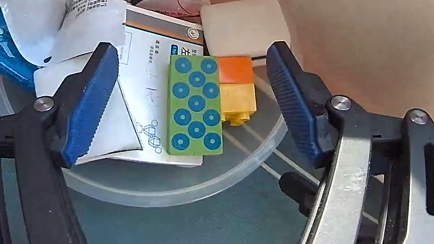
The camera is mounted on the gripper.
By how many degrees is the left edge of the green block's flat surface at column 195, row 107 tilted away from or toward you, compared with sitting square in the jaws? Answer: 7 degrees toward
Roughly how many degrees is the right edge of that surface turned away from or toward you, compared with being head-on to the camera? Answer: 8 degrees away
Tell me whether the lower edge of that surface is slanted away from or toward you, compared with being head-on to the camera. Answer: toward
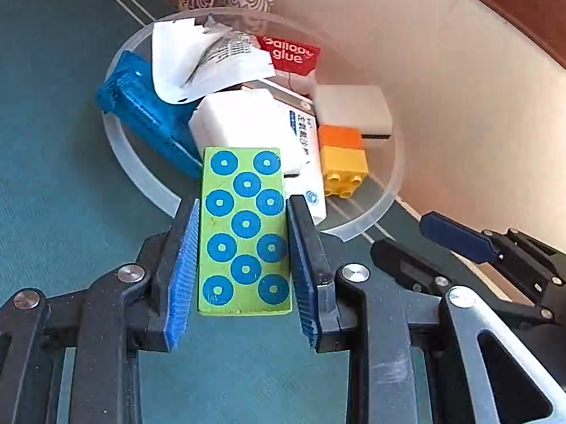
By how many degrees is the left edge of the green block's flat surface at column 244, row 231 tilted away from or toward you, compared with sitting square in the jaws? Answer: 1 degree toward
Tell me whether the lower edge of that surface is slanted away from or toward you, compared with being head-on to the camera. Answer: toward
